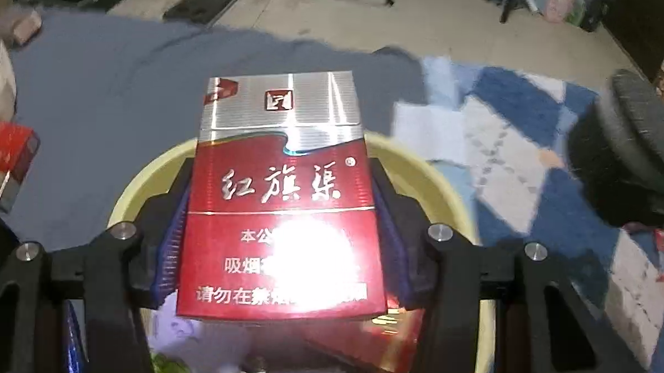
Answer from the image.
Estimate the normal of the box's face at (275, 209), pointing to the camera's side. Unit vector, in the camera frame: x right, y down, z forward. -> [0.09, -0.46, -0.89]
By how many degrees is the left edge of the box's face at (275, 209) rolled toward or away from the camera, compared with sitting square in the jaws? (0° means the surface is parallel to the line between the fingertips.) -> 3 deg away.
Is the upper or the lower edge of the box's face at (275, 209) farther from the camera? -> Upper.
